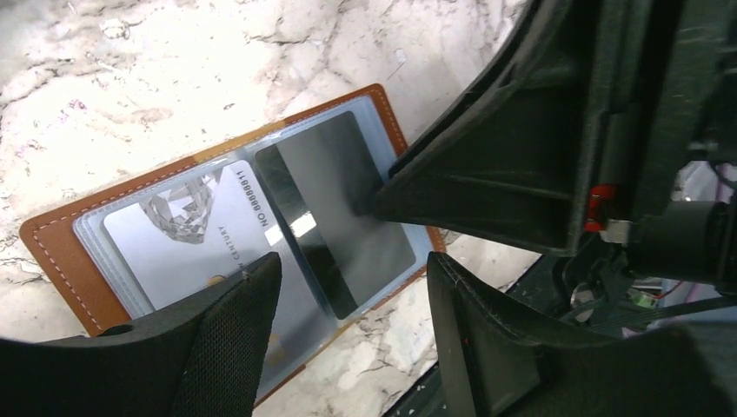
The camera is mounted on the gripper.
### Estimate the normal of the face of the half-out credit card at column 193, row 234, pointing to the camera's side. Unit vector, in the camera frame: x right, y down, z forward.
[0.53, -0.01, -0.84]

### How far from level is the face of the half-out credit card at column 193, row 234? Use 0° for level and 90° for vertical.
2 deg

